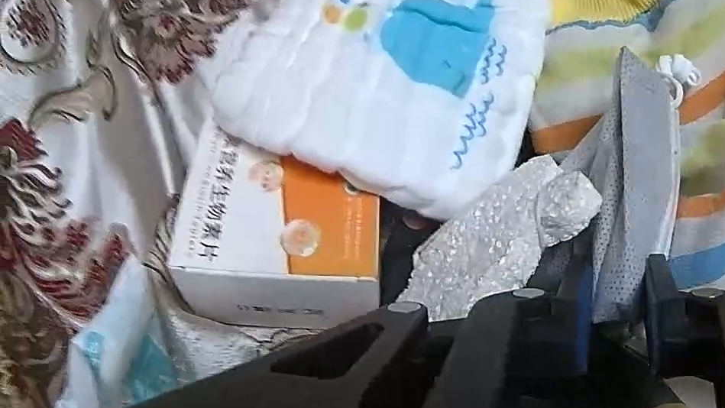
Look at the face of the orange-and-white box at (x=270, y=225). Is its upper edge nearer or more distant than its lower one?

more distant

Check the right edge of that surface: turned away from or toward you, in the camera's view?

toward

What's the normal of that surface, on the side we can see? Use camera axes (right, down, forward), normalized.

(-0.08, -0.55, -0.83)

